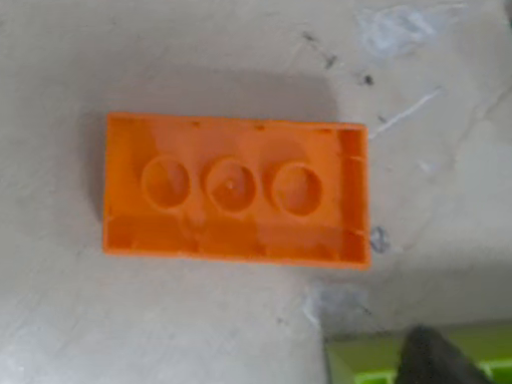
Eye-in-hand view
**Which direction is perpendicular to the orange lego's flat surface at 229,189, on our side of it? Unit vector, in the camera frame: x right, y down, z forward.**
x=0.22, y=0.05, z=-0.97

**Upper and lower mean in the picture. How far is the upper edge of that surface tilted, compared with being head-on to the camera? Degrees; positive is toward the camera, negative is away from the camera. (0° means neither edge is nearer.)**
3

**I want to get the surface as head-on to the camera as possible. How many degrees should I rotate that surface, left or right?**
Turn it left by 11 degrees

